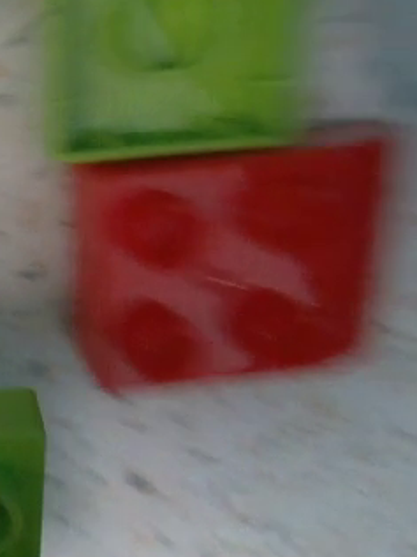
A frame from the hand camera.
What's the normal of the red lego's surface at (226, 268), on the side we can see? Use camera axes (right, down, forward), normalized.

[0.42, 0.22, -0.88]

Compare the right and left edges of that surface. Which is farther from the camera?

Right.

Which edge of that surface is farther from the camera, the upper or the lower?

Lower.

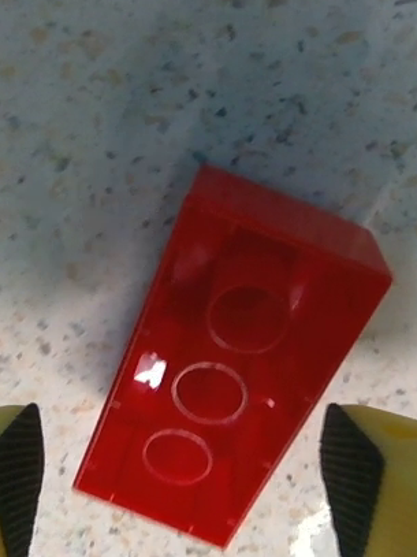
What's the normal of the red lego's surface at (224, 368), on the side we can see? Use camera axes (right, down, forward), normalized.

[-0.15, 0.43, -0.89]

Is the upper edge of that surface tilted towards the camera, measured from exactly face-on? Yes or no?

Yes.

